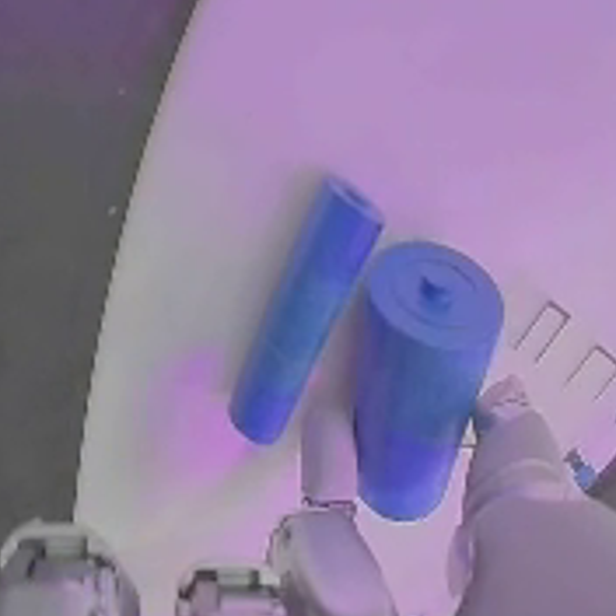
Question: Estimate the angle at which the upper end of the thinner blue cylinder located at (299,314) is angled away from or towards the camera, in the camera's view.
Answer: Towards by 24°

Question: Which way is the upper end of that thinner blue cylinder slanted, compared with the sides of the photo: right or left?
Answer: Right

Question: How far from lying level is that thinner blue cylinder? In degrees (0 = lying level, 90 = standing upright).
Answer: 1°

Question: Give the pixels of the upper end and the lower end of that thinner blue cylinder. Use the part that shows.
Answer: (356,191) and (247,439)

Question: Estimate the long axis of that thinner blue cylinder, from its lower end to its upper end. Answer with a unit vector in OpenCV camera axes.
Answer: [0.45, -0.81, -0.37]

